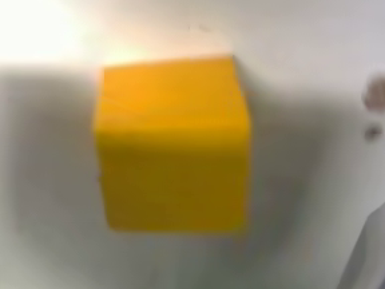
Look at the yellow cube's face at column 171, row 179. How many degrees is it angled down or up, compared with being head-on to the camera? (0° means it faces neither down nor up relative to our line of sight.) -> down by 37 degrees
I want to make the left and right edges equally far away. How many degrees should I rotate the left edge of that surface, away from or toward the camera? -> turn it away from the camera by 3 degrees
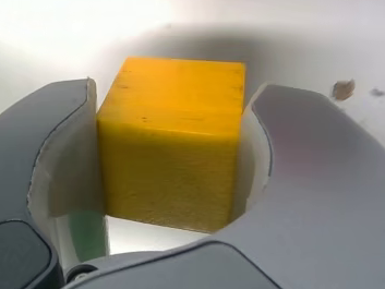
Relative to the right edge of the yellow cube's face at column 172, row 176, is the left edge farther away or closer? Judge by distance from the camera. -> farther away
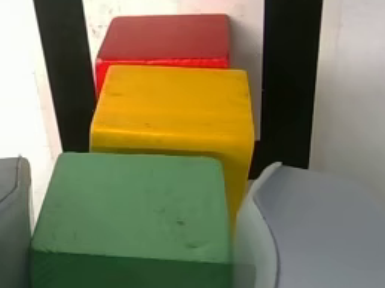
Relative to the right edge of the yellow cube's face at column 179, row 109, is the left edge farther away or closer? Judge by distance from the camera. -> closer
